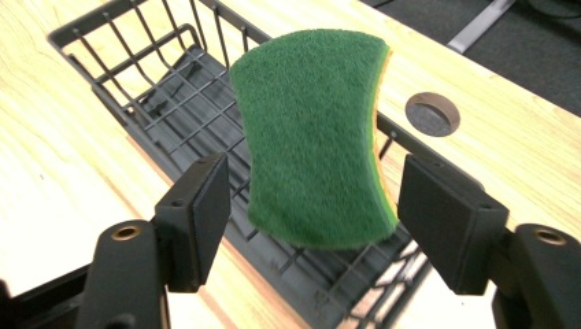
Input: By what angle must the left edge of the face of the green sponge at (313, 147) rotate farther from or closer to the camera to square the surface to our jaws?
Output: Turn it 25° closer to the camera
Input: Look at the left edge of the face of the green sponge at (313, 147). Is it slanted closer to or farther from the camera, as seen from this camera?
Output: Farther
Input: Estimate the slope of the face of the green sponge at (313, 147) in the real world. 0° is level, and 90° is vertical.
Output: 42°
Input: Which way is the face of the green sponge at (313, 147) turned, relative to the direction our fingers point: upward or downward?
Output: Up
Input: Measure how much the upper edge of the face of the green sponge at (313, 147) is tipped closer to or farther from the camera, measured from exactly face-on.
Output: 5° closer
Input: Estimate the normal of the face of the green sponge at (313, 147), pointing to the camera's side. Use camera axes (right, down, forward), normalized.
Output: [-0.42, 0.13, -0.90]
